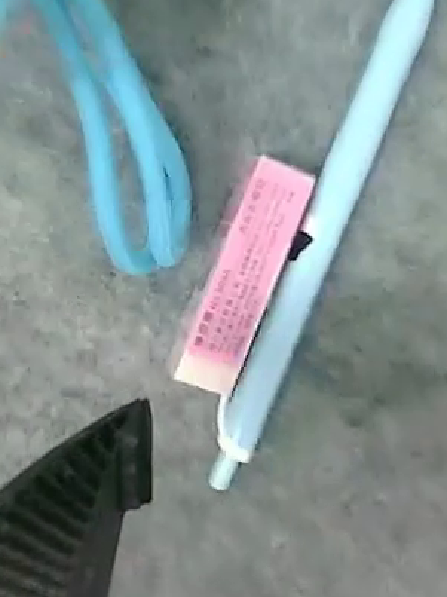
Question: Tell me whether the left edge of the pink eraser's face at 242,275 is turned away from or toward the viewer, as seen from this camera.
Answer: toward

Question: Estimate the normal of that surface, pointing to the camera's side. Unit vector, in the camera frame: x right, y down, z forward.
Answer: x=0.19, y=0.12, z=-0.97

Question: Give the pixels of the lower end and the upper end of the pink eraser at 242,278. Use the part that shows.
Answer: 197,388 and 288,166

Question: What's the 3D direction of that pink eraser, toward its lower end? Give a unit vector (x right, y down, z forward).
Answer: x=-0.38, y=0.92, z=0.04

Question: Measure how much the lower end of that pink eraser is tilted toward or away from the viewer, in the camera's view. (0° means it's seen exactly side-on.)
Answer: 0°

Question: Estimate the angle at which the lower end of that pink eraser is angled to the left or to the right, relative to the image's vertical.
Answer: 22° left

